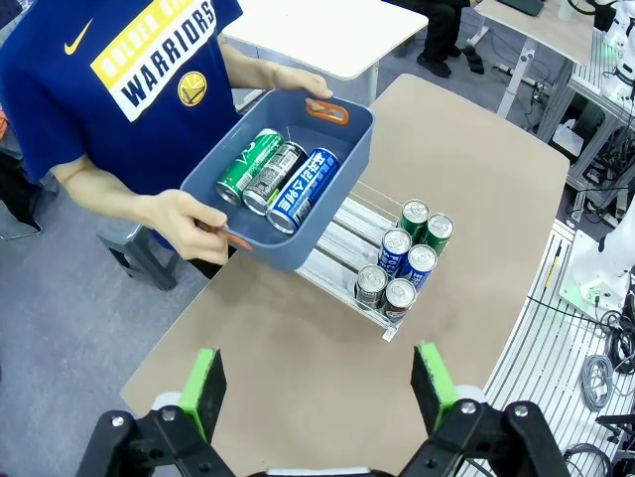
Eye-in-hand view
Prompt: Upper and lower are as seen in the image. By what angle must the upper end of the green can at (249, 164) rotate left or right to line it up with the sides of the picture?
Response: Turn it 40 degrees left.

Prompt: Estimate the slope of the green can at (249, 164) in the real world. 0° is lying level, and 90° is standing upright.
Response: 4 degrees.

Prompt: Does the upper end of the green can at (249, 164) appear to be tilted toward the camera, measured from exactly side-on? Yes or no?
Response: No.

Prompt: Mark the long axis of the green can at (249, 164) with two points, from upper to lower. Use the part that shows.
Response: (276, 131) and (222, 197)

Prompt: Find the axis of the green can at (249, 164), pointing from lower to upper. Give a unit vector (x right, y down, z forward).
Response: (0.53, -0.79, 0.30)

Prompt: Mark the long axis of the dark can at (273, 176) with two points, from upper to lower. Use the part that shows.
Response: (299, 145) and (247, 207)

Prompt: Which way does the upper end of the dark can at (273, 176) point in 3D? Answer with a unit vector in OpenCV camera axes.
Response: (0.53, -0.76, 0.37)

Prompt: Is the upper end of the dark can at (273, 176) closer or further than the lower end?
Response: Further.

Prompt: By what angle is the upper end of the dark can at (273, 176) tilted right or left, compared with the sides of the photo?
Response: 40 degrees right.

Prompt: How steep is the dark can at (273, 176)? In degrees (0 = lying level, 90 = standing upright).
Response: 0 degrees.

